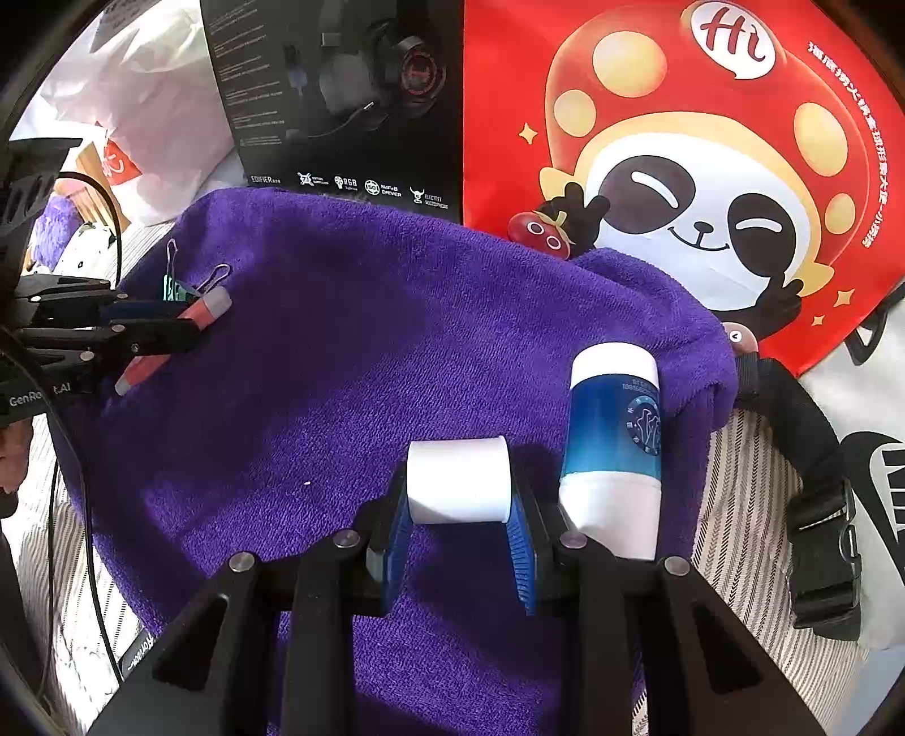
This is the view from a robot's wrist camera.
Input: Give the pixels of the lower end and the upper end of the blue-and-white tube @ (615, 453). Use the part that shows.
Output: (615, 562) and (604, 343)
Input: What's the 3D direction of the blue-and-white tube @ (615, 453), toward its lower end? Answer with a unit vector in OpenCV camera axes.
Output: x=-0.13, y=0.83, z=-0.54
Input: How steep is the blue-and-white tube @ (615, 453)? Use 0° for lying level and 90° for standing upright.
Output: 3°.
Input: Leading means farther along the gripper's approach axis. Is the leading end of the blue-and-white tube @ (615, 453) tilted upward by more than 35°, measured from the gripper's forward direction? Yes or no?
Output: Yes.
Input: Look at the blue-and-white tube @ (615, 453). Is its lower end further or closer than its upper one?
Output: Closer.
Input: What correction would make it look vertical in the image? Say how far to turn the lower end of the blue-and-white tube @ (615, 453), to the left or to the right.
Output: Turn it 3° to the left.
